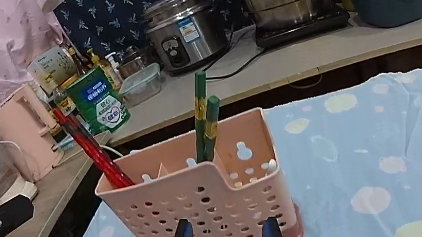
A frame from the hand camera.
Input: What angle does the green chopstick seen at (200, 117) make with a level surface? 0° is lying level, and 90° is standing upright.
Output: 64 degrees
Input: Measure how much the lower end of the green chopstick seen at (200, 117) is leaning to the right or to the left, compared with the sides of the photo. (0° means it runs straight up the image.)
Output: 0 degrees
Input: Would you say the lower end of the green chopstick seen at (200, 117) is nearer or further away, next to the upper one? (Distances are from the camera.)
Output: Further away
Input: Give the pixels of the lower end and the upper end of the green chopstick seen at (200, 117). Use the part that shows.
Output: (200, 162) and (200, 71)
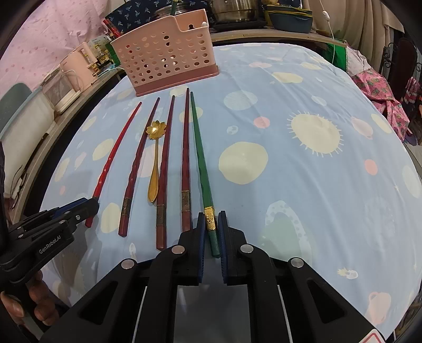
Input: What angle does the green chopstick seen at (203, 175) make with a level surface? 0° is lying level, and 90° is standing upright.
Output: 1 degree
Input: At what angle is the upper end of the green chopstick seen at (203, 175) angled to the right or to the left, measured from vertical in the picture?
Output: To the left by 9 degrees
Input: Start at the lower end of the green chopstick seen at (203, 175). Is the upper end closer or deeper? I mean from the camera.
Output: Deeper
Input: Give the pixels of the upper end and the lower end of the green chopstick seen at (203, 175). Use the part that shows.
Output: (191, 92) and (216, 258)
